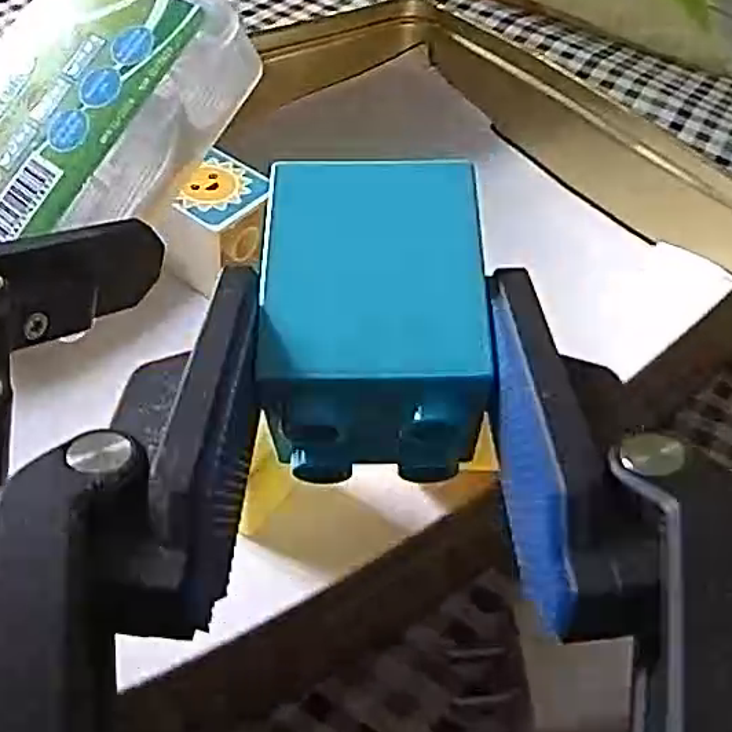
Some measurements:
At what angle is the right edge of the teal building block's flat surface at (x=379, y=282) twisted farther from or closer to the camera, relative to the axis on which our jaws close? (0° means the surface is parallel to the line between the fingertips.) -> 4 degrees closer to the camera
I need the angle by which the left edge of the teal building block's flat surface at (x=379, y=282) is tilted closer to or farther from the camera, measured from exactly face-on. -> 4 degrees farther from the camera
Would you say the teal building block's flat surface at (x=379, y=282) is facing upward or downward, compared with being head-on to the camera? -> upward
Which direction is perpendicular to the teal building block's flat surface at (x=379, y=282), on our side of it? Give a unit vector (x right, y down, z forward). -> [-0.08, -0.44, -0.90]
